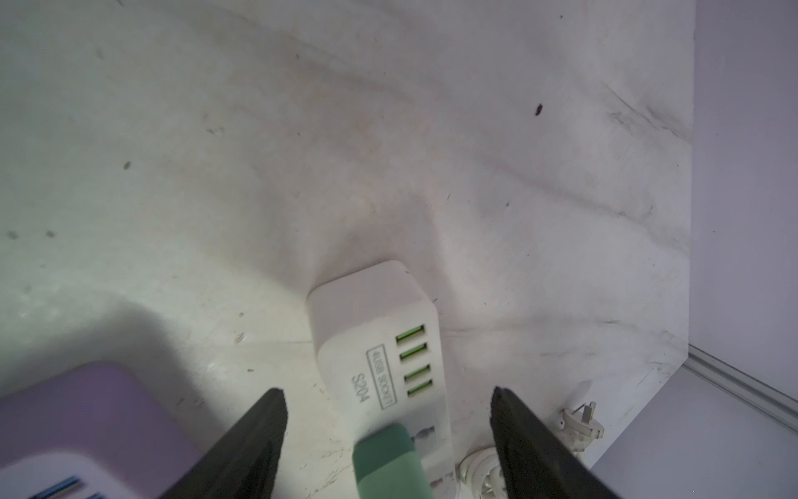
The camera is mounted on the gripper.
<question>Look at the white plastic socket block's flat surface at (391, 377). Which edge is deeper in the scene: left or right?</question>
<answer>right</answer>
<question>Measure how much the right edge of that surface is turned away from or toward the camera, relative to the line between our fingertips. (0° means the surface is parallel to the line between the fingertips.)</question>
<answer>away by 21 degrees</answer>
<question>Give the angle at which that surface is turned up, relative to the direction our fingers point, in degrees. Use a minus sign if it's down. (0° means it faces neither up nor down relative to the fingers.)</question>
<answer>4</answer>
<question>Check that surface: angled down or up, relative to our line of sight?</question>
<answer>down</answer>
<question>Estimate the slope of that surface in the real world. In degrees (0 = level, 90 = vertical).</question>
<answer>4 degrees</answer>
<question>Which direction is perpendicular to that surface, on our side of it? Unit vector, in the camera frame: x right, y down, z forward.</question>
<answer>[0.38, 0.36, -0.85]</answer>
